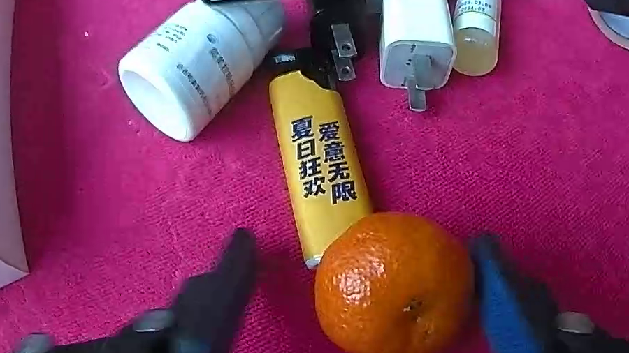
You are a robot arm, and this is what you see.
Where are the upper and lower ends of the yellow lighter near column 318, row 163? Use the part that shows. column 297, row 69 and column 340, row 257
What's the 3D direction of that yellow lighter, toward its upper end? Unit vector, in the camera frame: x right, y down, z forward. (-0.20, -0.89, 0.41)
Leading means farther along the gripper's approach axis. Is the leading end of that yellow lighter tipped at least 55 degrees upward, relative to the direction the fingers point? No.
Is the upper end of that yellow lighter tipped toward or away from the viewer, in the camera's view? Away from the viewer.
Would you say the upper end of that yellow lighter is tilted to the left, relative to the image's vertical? Yes.
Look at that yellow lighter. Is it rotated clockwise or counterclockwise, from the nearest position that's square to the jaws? Counterclockwise.
